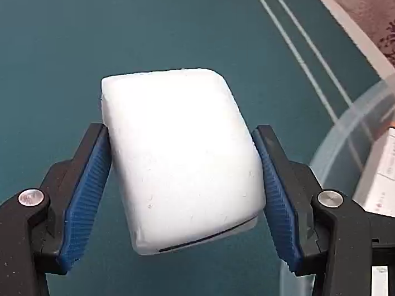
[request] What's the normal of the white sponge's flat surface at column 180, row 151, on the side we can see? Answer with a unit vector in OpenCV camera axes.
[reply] [0.15, -0.43, -0.89]
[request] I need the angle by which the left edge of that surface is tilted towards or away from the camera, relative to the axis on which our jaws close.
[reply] 6° towards the camera
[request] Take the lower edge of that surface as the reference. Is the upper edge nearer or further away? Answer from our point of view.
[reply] further away
